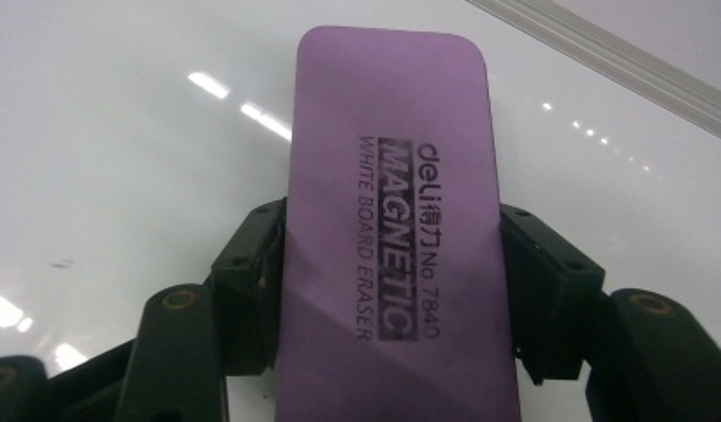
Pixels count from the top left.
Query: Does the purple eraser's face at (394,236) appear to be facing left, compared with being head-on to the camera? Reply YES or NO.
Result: NO
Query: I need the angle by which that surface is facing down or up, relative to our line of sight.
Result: up by 10 deg
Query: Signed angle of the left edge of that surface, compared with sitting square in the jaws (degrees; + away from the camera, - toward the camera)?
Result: -3
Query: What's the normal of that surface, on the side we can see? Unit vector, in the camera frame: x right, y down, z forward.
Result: [0.09, -0.23, -0.97]
